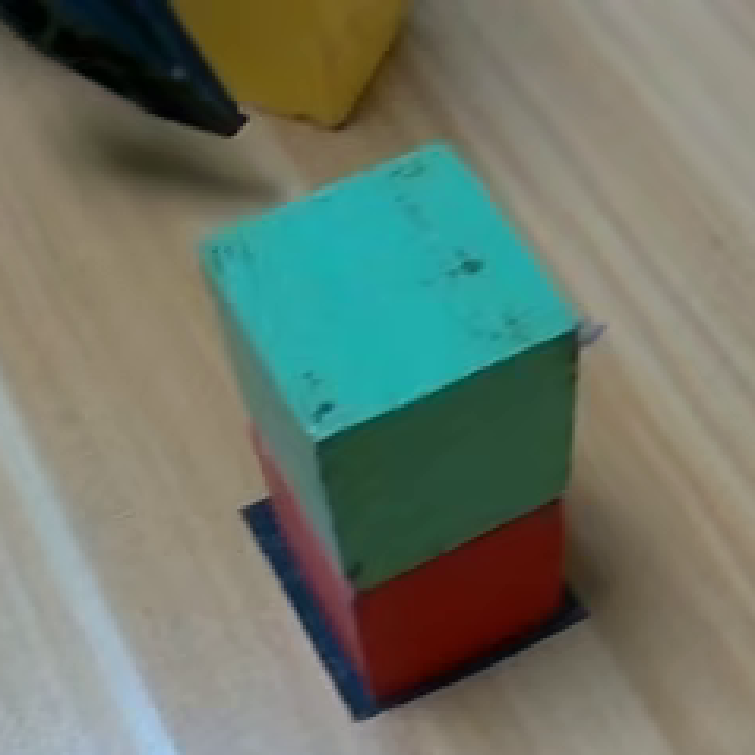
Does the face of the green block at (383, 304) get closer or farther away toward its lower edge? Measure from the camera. closer
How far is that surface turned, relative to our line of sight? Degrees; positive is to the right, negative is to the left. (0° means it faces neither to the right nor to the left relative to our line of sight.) -10
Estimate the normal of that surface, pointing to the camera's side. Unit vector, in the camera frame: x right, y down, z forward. (-0.13, -0.65, -0.75)
